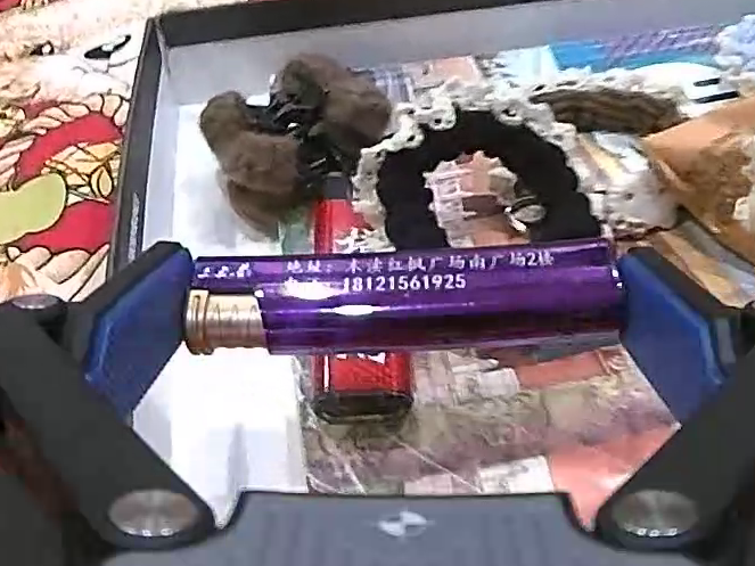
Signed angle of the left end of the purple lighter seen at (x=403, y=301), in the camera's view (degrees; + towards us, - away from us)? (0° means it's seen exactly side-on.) -2
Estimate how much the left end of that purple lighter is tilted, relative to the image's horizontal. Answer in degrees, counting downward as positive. 2
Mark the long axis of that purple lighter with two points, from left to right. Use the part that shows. (x=185, y=305) and (x=621, y=287)
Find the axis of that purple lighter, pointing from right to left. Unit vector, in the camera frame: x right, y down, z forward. [-1.00, 0.04, 0.06]
